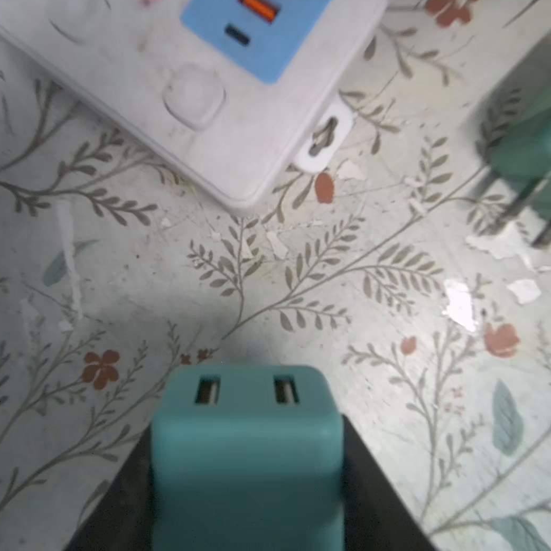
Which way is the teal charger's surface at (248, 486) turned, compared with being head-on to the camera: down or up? Down.
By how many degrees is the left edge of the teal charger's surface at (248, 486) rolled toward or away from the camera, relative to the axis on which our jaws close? 0 degrees.
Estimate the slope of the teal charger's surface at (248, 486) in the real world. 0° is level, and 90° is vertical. 7 degrees.
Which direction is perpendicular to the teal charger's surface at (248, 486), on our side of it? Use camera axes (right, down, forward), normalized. [0.08, 0.18, -0.98]
